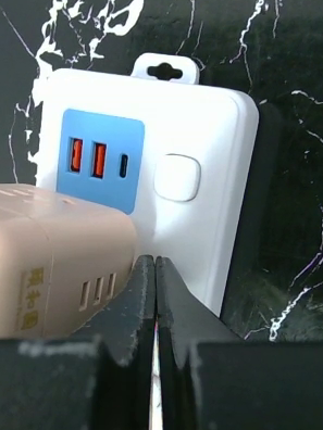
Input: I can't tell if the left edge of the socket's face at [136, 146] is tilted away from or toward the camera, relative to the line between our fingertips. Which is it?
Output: Away
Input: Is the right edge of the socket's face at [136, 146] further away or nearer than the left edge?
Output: Nearer
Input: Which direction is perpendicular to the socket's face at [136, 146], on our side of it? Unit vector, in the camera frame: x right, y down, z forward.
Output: (-0.42, 0.17, -0.89)
